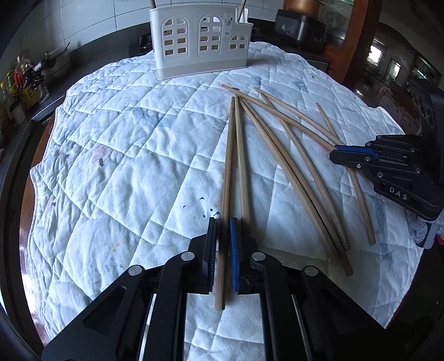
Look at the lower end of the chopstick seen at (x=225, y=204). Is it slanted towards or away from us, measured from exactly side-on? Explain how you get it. Ends: lower (x=217, y=310); upper (x=233, y=97)
Axis, upper to lower (right, down, forward): x=-0.08, y=0.84, z=-0.53
Result: towards
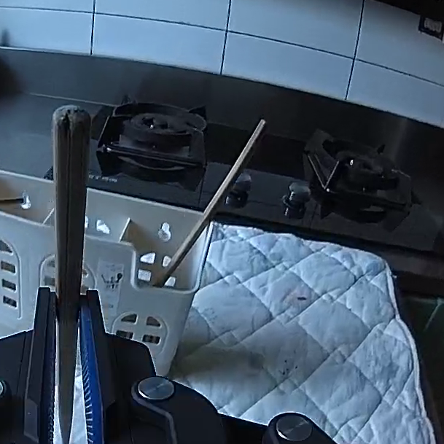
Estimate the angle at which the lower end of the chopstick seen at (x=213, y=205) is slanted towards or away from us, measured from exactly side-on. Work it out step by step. Ends: lower (x=156, y=288); upper (x=265, y=120)
Axis, upper to lower (right, down, forward): x=-0.56, y=0.82, z=0.10
Result: away by 5 degrees
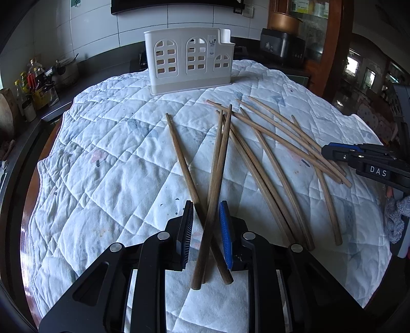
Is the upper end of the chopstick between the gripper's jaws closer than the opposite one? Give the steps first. Ends: upper (x=230, y=104); lower (x=195, y=289)
Axis, lower to upper (right, down, forward): x=0.20, y=-0.74, z=0.65
Result: nope
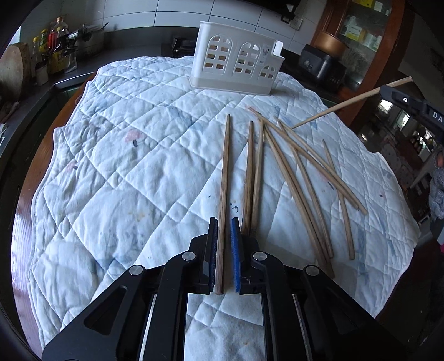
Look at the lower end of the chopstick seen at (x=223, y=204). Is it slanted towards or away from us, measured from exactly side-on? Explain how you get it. Ends: lower (x=218, y=294); upper (x=228, y=113)
Axis, upper to lower (right, down, forward): x=-0.05, y=0.75, z=-0.66
Result: towards
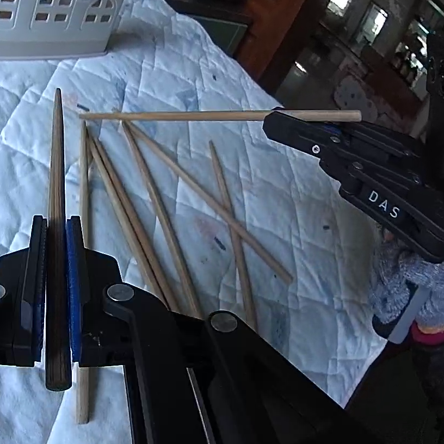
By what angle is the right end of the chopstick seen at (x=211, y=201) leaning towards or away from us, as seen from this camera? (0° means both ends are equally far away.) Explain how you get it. Ends: right (x=291, y=283); left (x=125, y=121)
Axis, left to right (right, down, forward): x=0.72, y=0.69, z=0.06
Result: 0 degrees
